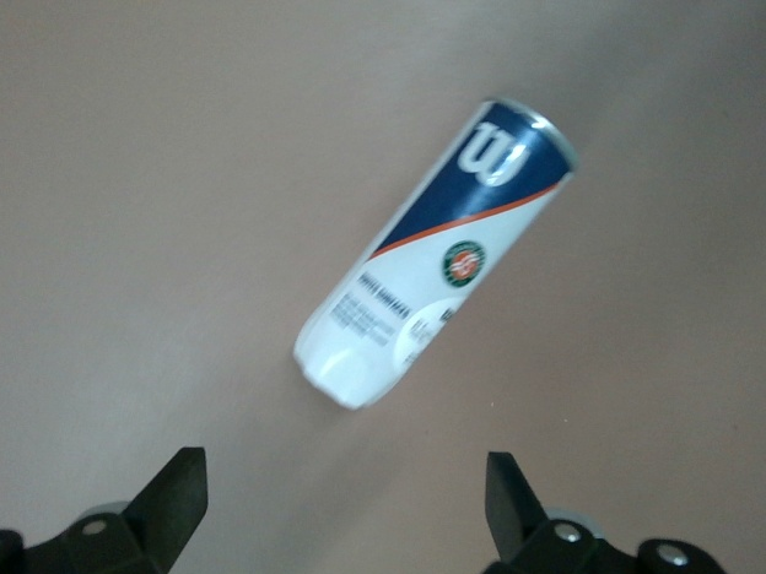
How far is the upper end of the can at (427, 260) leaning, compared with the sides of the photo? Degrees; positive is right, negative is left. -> 39
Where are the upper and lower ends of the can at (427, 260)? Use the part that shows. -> (542, 116) and (321, 391)
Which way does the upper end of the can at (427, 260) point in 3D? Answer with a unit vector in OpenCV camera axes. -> x=0.62, y=-0.78, z=-0.09
